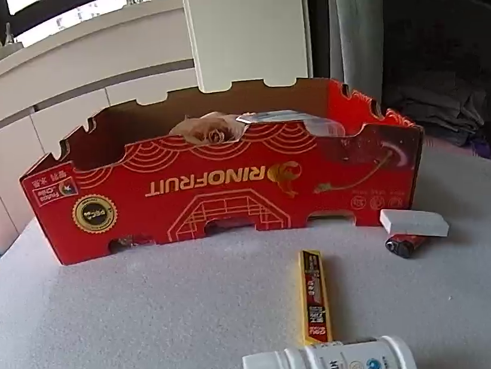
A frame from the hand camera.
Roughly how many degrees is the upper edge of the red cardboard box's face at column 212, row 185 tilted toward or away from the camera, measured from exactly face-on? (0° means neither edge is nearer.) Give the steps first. Normal (right, down, forward): x=0.07, y=0.41, z=-0.91
Result: toward the camera by 25°
